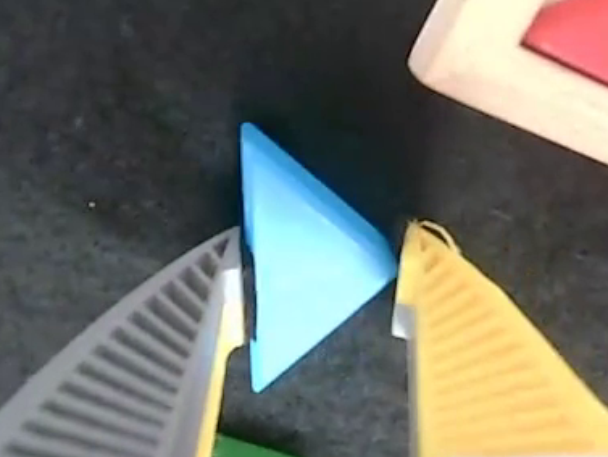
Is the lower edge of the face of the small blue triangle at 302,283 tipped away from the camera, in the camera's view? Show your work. Normal (right, down, forward): (0.03, 0.55, -0.83)
Result: yes
